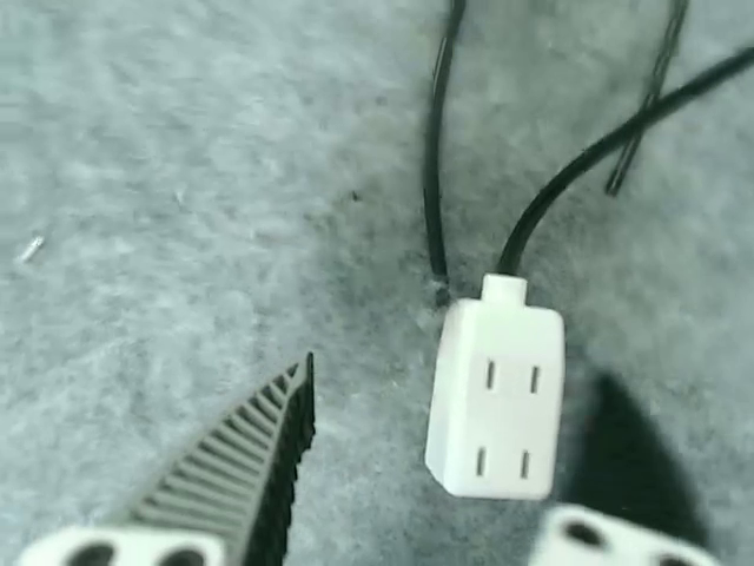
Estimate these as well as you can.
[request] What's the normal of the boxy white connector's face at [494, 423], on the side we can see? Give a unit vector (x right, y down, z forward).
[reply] (0.08, 0.03, -1.00)
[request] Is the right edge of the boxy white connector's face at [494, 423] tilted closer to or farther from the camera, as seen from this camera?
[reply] farther
